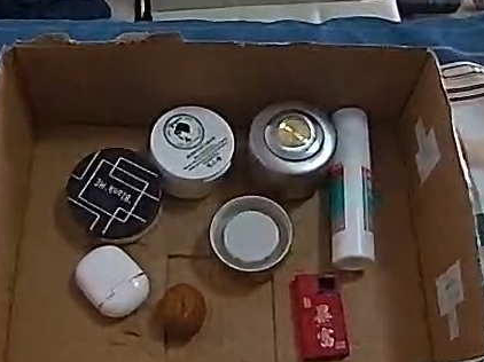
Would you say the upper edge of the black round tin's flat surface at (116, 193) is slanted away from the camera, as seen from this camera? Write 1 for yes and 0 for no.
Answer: 1
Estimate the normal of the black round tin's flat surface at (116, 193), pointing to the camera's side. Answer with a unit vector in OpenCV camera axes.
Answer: x=0.06, y=-0.37, z=-0.93
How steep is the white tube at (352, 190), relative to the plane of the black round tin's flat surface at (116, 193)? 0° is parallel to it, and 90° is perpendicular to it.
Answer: 5 deg
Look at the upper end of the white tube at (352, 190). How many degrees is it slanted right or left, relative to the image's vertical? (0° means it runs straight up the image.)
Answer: 0 deg
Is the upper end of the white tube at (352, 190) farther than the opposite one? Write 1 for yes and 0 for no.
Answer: 1
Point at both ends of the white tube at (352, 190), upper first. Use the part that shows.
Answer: (352, 107) and (351, 272)
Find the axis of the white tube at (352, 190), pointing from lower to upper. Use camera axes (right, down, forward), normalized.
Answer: x=0.08, y=-0.89, z=0.45
